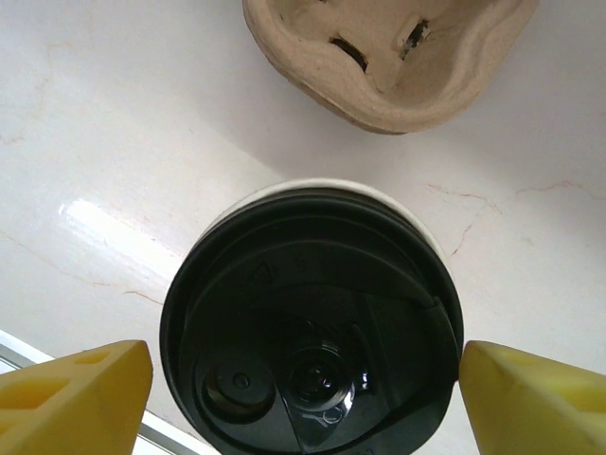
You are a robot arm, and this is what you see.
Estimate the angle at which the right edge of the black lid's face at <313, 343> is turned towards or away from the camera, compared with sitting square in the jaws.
Towards the camera by 1°
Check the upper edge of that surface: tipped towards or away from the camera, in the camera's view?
Towards the camera
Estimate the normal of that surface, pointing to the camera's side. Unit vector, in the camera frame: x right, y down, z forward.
x=-0.01, y=0.18, z=-0.98
